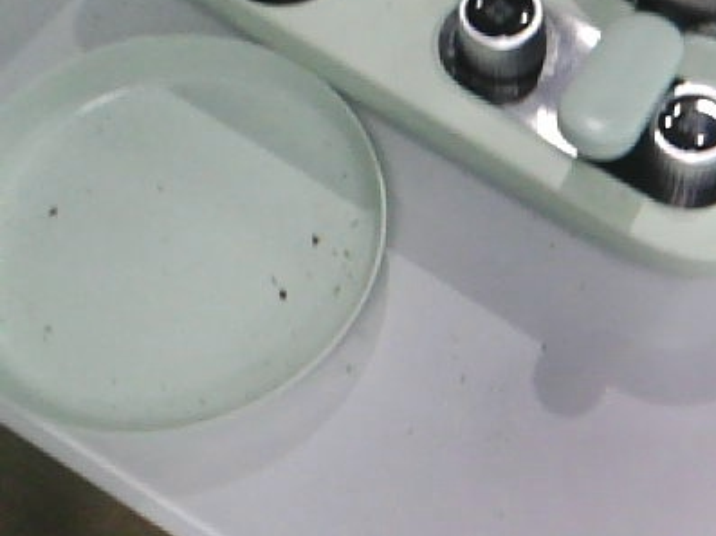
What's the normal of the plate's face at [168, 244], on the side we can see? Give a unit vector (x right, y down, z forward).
x=-0.22, y=-0.39, z=-0.90
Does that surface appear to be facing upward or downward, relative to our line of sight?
Up.
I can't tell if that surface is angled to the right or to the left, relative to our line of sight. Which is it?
Left.
